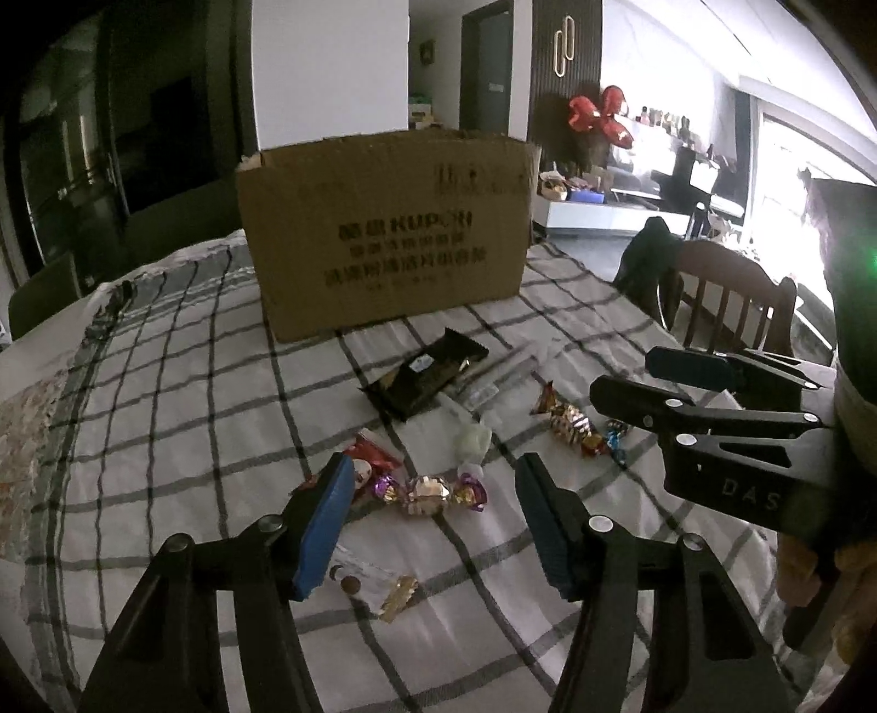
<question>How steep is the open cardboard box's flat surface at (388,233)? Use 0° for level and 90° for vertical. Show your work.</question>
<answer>Normal (right, down, forward): (0.34, 0.65, -0.68)
Up: (0.02, -0.75, -0.66)
Result: 88°</answer>
